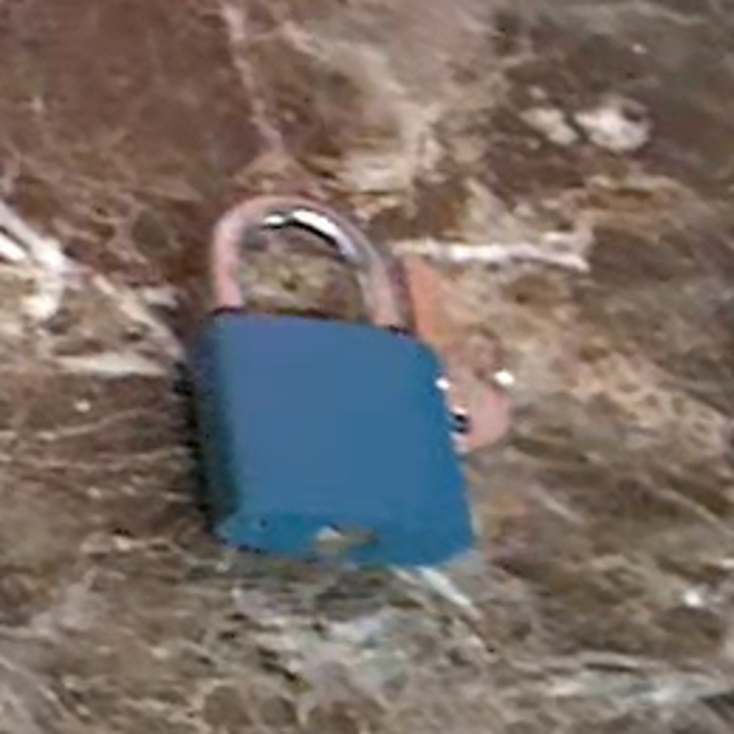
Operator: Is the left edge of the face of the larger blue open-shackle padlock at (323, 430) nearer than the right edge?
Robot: yep
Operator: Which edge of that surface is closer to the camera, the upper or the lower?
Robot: the lower edge
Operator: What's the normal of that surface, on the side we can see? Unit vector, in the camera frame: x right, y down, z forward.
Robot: x=0.53, y=-0.47, z=-0.71
